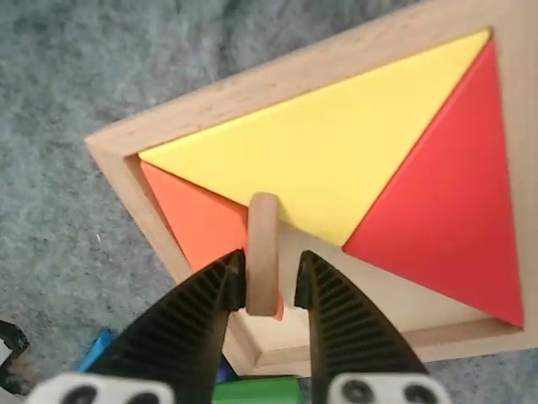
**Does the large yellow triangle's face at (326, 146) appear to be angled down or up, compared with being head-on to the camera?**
Down.

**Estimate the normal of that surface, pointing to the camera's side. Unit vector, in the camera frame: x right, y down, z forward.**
[-0.10, 0.53, -0.84]

